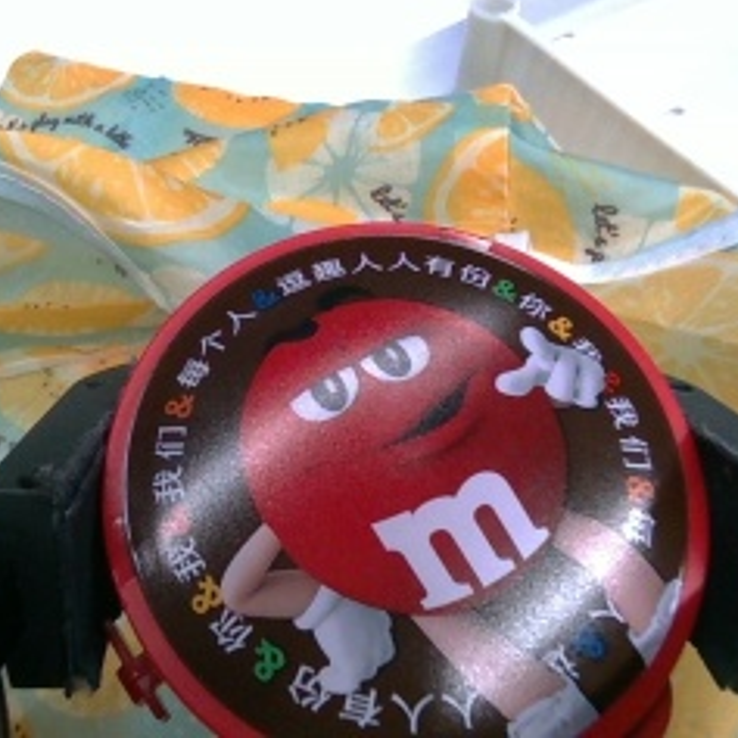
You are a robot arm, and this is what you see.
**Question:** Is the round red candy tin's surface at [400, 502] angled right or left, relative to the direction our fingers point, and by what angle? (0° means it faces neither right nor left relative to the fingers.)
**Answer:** right by 4°

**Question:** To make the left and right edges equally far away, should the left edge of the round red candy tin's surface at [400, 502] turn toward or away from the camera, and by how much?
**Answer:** turn it away from the camera by 9°

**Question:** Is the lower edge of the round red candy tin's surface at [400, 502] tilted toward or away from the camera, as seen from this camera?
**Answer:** toward

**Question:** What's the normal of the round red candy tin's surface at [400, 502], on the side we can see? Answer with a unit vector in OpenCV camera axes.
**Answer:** x=0.12, y=-0.41, z=-0.91

